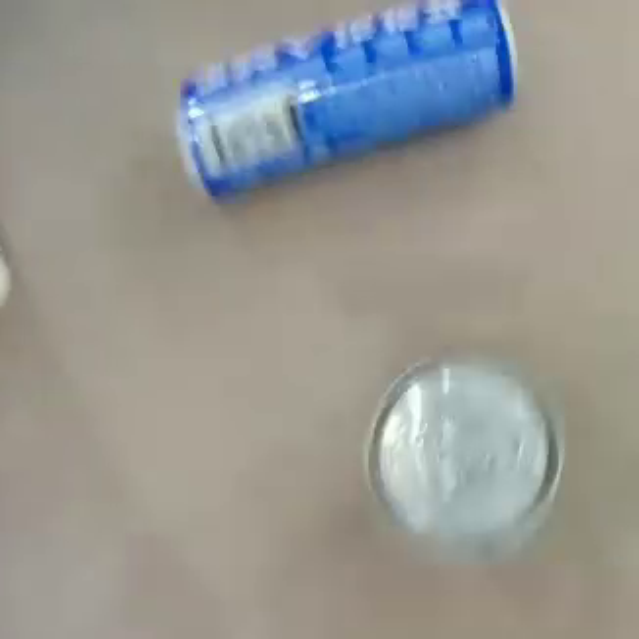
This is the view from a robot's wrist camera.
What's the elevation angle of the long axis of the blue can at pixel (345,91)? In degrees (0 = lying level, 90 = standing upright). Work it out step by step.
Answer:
Ends: right (514,49); left (181,151)
Axis, left to right (right, down, forward): x=0.94, y=-0.31, z=-0.13
Up: x=-0.11, y=-0.04, z=-0.99
Result: 2°
